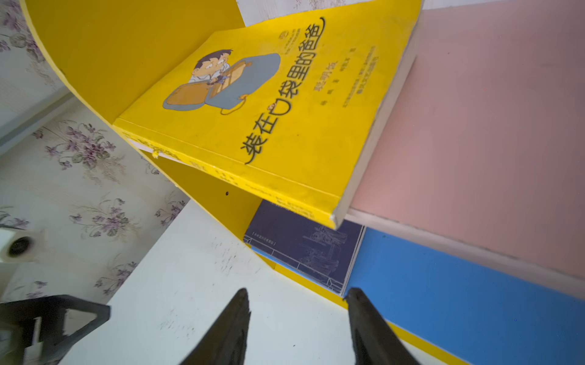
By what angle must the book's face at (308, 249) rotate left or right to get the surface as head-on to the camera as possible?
Turn it 16 deg right.
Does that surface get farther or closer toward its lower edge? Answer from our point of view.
Closer.
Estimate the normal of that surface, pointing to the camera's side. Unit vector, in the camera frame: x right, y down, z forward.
x=-0.32, y=-0.50, z=-0.80
